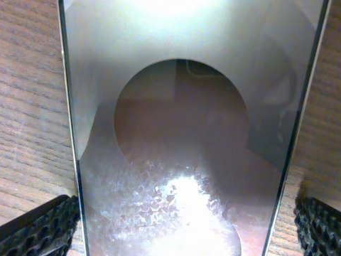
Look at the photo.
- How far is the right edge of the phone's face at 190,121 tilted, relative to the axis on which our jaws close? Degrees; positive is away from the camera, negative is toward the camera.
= -3
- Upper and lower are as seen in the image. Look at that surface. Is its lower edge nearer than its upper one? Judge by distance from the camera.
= no
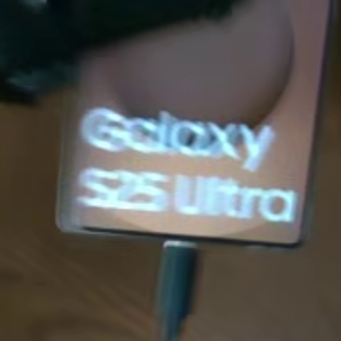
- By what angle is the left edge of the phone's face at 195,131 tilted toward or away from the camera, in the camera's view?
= 0 deg
